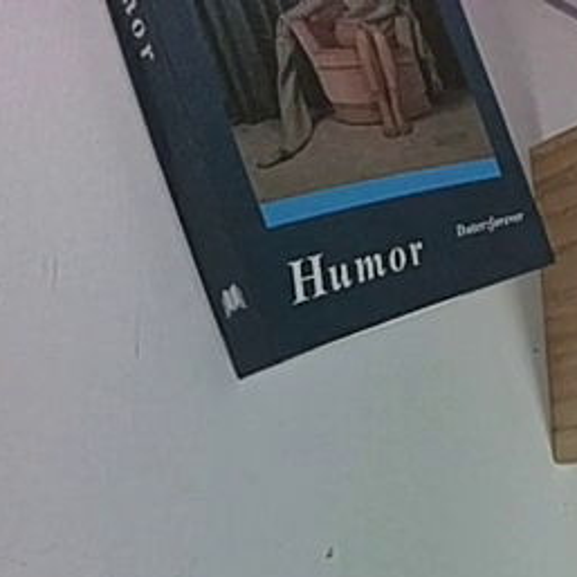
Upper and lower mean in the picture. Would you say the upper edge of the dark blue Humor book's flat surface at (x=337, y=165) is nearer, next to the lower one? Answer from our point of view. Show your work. Normal (right, down, forward): (0.45, -0.25, -0.86)
Result: Nope
